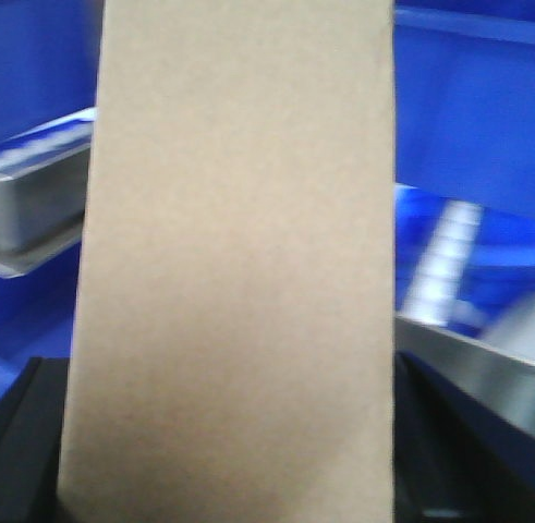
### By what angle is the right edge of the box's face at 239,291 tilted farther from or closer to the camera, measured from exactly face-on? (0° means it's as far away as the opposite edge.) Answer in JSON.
{"direction": "farther", "degrees": 5}

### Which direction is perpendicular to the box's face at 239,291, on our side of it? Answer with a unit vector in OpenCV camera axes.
(0.13, -0.05, -0.99)

